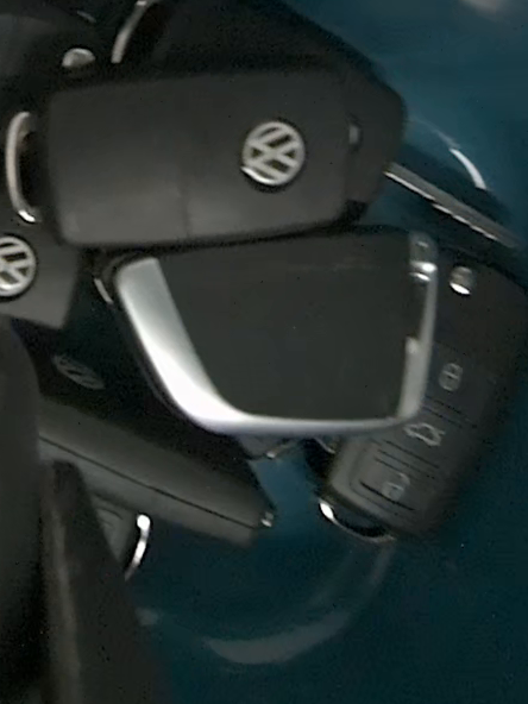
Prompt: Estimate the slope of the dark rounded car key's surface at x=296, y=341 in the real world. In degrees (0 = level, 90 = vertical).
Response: 8 degrees

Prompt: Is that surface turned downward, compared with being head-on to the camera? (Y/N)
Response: Y

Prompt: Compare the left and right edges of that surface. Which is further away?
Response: right

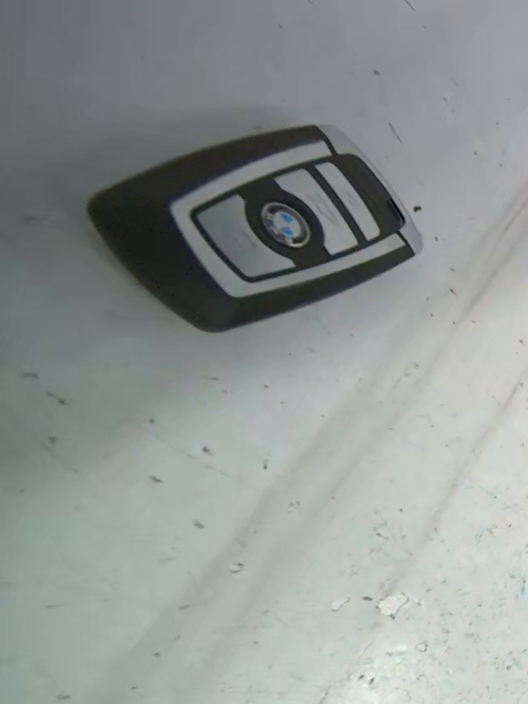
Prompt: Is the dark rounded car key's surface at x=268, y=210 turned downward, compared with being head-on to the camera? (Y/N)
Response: N

